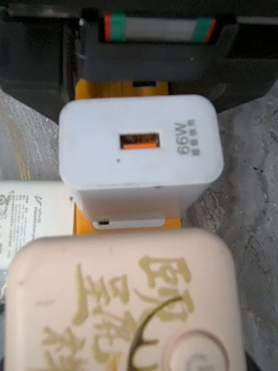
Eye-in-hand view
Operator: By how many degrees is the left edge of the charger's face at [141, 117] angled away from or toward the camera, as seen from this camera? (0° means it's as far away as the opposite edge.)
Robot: toward the camera by 4°
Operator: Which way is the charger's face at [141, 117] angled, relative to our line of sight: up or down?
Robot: up
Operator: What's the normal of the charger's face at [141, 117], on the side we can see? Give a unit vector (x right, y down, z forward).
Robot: x=0.06, y=-0.27, z=-0.96
